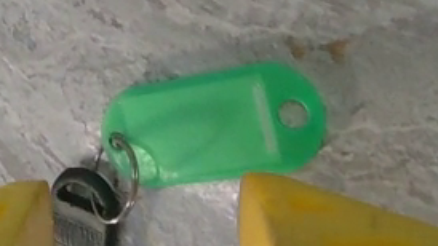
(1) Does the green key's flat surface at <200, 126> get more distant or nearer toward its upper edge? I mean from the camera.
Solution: Nearer.
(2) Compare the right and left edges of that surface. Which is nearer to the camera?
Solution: Right.
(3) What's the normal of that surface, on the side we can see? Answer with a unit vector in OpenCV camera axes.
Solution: (-0.30, 0.26, -0.92)
